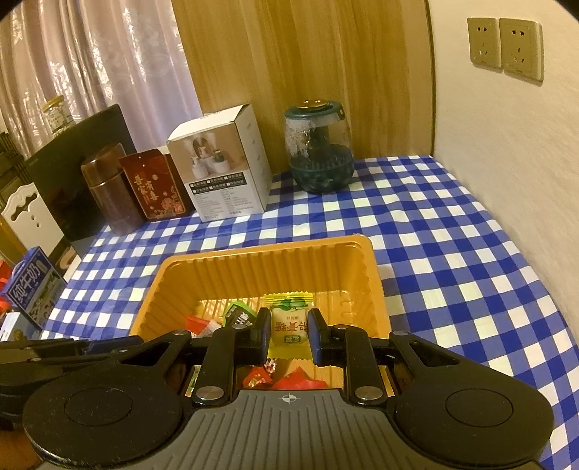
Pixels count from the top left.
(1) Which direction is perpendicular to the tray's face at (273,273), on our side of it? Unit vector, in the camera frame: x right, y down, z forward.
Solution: x=-0.12, y=0.41, z=-0.91
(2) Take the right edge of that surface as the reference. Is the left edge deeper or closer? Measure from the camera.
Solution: deeper
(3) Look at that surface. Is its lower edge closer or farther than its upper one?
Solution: farther
